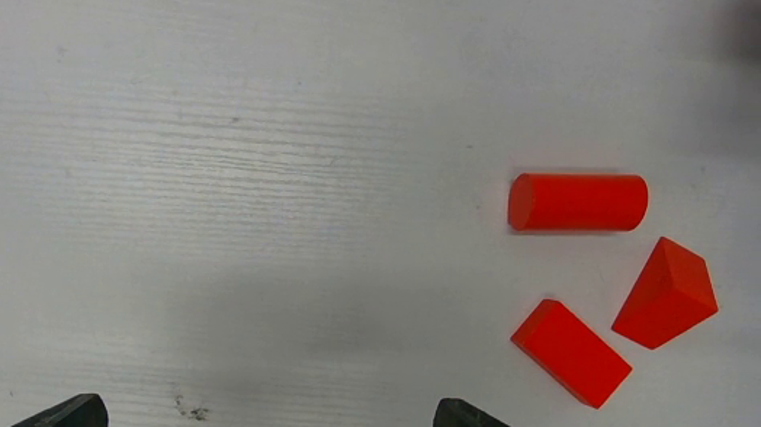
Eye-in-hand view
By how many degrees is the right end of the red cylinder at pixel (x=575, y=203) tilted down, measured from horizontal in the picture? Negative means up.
-1
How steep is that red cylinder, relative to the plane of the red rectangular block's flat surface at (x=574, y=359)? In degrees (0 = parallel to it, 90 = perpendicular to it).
0°
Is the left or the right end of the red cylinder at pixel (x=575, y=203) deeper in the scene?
the right end
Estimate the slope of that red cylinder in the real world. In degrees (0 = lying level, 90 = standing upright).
2°
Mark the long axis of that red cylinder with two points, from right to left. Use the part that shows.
(x=648, y=202) and (x=508, y=204)
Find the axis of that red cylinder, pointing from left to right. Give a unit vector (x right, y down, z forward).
x=0.98, y=0.00, z=0.18
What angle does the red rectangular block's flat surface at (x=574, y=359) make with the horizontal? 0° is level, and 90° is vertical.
3°
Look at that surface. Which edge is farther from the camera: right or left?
the right edge
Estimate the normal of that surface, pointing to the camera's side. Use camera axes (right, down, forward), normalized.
x=0.17, y=-0.08, z=-0.98
